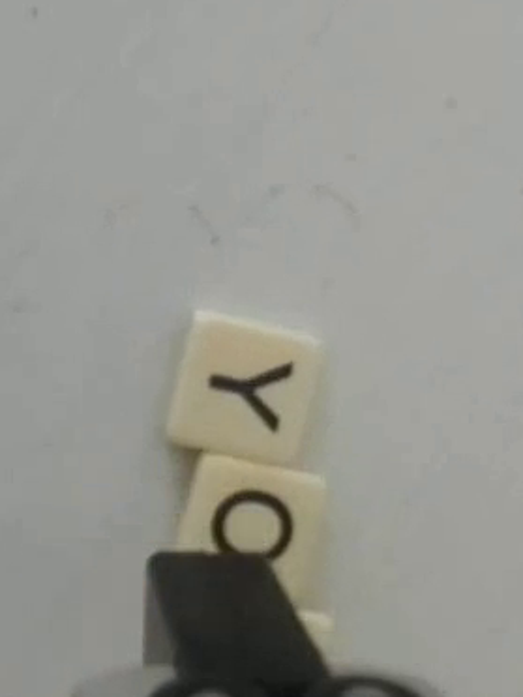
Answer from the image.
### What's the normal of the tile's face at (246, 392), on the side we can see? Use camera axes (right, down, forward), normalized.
(0.30, 0.02, -0.95)

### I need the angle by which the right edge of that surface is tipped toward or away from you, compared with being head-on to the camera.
Away by 17°.

